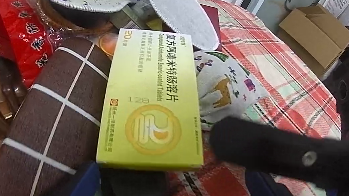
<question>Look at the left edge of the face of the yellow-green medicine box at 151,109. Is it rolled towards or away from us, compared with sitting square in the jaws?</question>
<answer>Towards.</answer>
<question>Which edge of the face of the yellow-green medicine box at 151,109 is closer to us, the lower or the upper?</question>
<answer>Lower.</answer>
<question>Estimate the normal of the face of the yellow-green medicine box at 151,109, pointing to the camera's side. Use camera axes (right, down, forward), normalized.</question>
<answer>x=0.18, y=-0.52, z=-0.83</answer>
